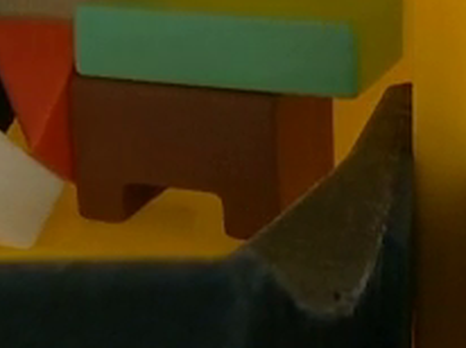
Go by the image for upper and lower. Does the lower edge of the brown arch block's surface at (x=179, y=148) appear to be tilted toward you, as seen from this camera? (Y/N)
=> N
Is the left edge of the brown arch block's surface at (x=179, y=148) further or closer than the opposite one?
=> further
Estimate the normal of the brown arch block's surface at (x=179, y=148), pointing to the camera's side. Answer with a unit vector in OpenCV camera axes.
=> (-0.46, 0.29, -0.84)
